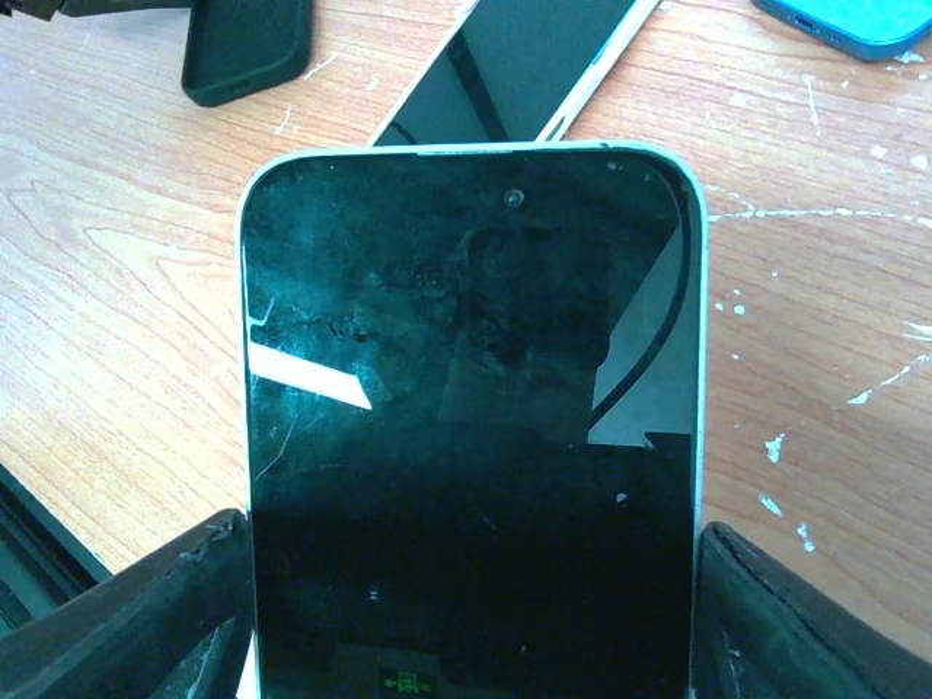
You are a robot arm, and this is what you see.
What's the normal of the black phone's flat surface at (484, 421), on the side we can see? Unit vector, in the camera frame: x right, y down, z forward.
(-0.11, 0.07, -0.99)
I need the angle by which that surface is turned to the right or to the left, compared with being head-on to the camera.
to the left by 4°
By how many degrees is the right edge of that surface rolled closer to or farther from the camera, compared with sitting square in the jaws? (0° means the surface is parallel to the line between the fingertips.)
closer to the camera by 5°
